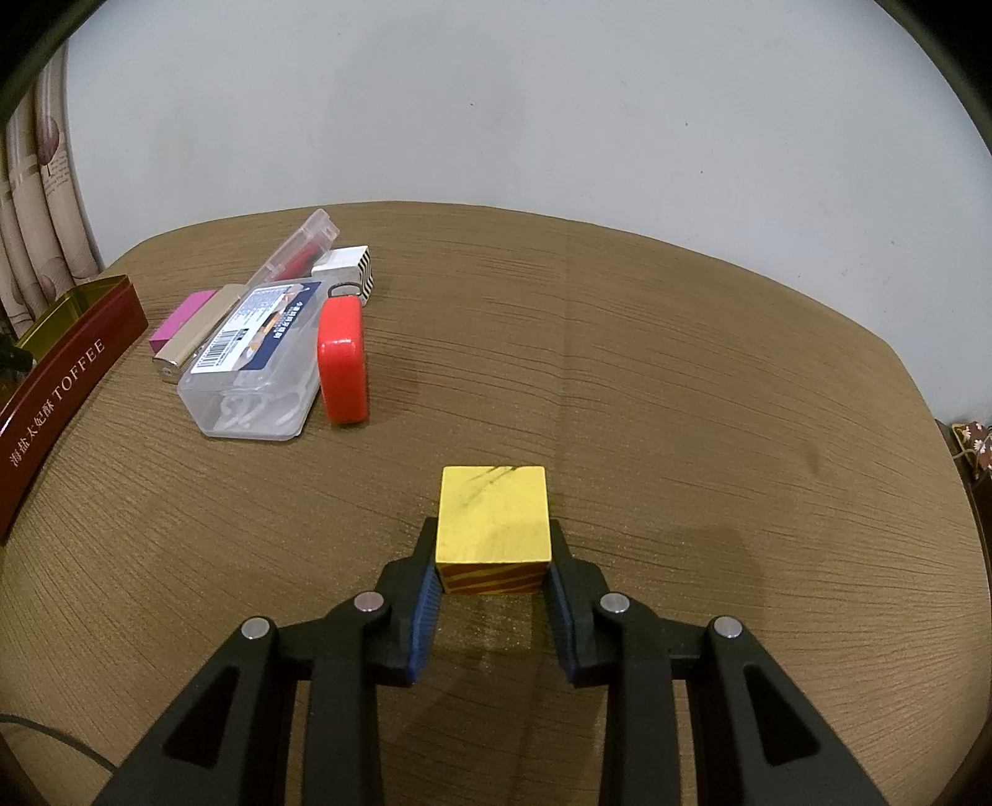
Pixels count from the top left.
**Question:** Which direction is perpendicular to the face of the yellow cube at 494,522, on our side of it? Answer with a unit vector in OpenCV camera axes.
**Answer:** (0.00, -0.70, -0.72)

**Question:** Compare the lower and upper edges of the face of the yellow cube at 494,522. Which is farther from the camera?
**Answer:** the upper edge

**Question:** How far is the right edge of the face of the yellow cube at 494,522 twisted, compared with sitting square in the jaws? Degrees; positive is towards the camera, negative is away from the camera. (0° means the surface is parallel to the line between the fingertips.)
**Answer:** 1

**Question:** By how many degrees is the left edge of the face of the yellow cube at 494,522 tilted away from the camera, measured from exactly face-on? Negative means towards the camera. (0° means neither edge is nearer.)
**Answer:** 0

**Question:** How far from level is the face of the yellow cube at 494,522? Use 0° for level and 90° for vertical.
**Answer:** 3 degrees

